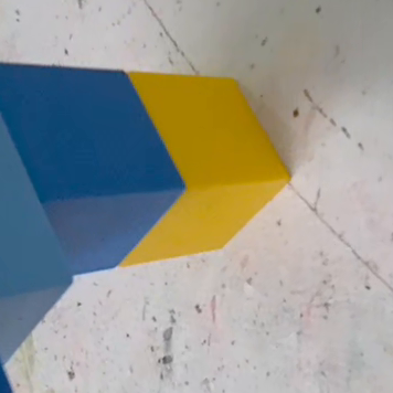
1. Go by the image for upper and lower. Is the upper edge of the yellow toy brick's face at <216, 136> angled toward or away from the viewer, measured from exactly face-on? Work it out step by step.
Normal (right, down, forward): [0.55, -0.57, -0.61]
Result: away
